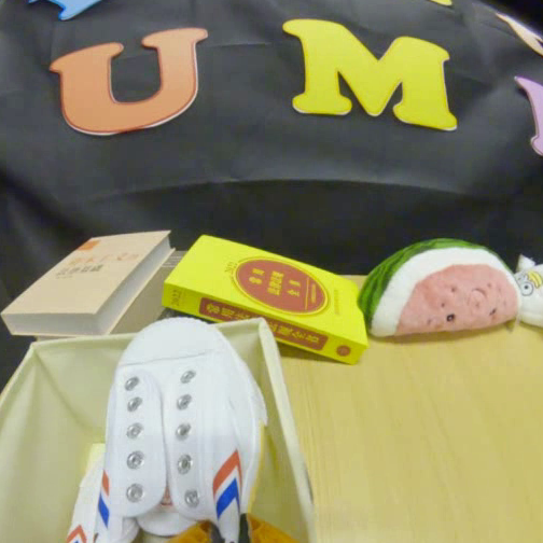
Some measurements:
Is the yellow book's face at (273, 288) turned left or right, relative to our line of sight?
Right

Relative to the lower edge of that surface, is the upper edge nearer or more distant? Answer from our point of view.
More distant

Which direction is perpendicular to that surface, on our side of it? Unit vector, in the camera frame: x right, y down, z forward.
x=0.29, y=-0.81, z=-0.51

